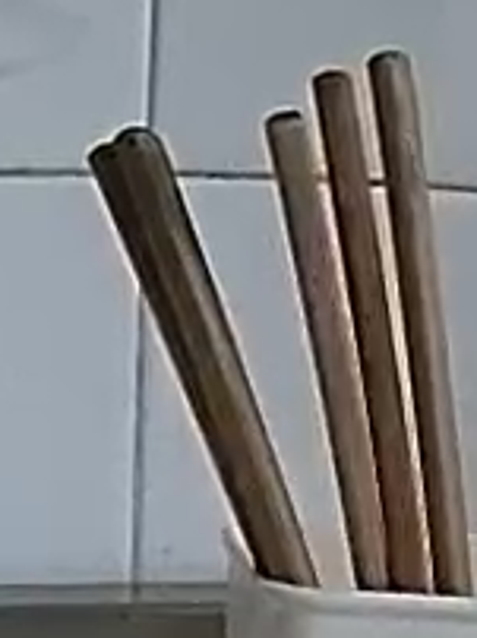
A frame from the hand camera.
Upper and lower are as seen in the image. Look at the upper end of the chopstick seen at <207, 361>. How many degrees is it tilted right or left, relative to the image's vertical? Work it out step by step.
Ends: upper <117, 132>; lower <295, 592>
Result: 21° left
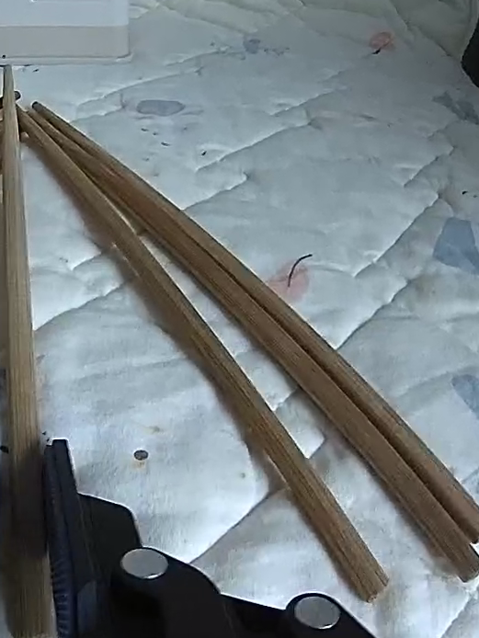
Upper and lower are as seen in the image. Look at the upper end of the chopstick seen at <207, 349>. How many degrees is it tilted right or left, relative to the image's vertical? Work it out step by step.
Ends: upper <17, 113>; lower <373, 598>
Result: 36° left
